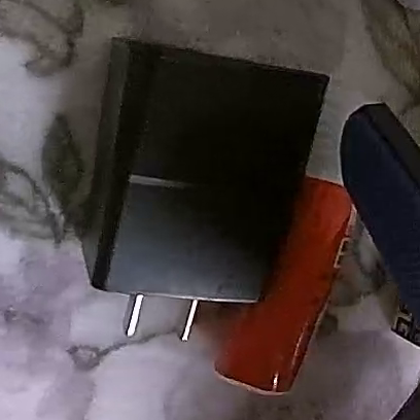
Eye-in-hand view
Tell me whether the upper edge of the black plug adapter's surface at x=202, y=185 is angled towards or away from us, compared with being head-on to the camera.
towards us
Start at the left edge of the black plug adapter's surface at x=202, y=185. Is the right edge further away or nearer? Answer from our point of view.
further away
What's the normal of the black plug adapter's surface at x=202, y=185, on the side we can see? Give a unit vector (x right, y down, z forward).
[0.27, 0.40, -0.88]
